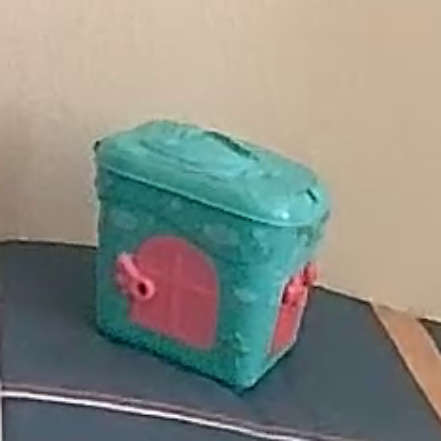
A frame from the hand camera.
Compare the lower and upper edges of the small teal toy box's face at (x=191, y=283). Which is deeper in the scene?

lower

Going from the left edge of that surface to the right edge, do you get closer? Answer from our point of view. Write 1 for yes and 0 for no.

1

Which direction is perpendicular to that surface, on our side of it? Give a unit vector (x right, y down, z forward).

x=-0.34, y=0.28, z=-0.90

